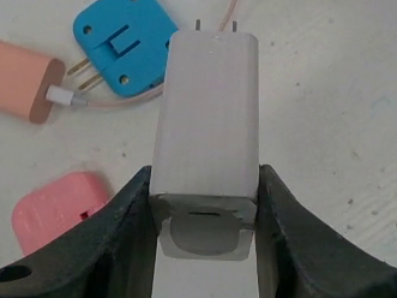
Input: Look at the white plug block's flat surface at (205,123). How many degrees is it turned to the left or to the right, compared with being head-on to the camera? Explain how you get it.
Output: Normal (right, down, forward): (-0.05, -0.37, -0.93)
Result: Left by 3°
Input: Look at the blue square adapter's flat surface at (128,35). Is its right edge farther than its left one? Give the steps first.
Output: Normal (right, down, forward): (-0.10, -0.02, -1.00)
Result: Nope
